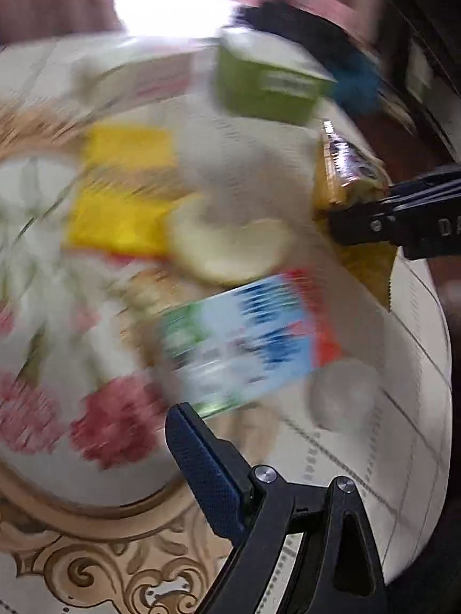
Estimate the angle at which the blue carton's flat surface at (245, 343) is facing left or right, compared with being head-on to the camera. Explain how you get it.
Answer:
Normal (right, down, forward): [0.39, -0.32, -0.87]
Result: Right by 27 deg
